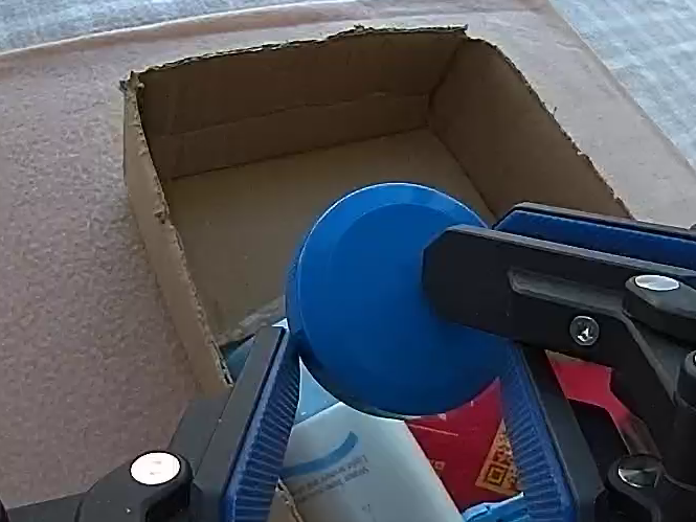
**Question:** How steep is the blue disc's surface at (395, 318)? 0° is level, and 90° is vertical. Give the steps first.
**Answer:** Normal (right, down, forward): [0.07, -0.13, -0.99]
Up: [0.28, -0.51, -0.81]
Result: 27 deg

